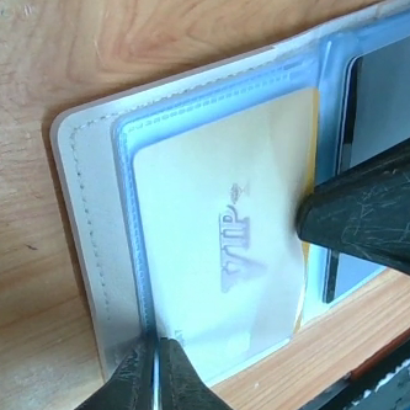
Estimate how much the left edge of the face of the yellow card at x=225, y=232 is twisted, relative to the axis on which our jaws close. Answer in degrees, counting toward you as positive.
33
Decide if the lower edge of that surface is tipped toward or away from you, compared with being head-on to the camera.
away
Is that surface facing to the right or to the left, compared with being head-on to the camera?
right
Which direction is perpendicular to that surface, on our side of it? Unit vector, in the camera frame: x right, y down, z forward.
[0.61, 0.34, -0.72]
